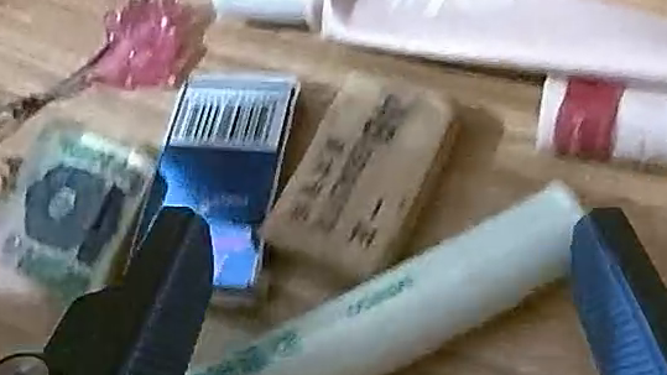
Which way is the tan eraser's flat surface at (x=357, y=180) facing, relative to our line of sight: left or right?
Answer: left
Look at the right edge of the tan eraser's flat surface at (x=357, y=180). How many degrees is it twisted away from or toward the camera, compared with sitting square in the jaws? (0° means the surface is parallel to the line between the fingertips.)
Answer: toward by 9 deg
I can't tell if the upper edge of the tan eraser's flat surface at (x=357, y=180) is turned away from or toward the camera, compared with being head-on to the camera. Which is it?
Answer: away
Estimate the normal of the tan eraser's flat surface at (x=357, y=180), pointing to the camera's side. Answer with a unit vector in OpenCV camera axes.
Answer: x=-0.21, y=-0.46, z=-0.86
